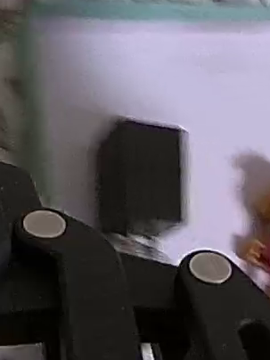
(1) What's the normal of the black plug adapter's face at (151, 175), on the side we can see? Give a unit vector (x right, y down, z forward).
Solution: x=0.45, y=-0.29, z=-0.84
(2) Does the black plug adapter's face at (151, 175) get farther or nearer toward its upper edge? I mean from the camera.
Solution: Farther
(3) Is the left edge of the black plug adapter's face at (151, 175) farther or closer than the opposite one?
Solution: Closer
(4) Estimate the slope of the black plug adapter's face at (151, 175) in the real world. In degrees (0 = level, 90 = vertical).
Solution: 2°
